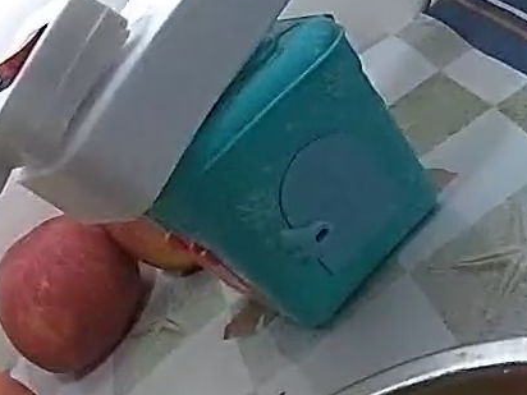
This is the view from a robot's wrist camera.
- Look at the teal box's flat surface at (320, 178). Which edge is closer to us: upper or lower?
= The upper edge
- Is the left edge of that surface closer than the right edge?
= Yes
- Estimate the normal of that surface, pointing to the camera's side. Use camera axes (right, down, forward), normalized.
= [0.49, 0.17, -0.86]
